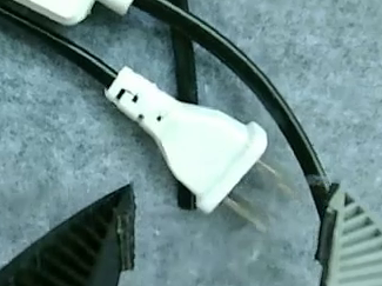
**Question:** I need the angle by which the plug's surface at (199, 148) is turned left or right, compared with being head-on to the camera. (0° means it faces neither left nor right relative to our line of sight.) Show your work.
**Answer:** Normal (right, down, forward): [-0.13, 0.24, -0.96]
Result: 7° left.

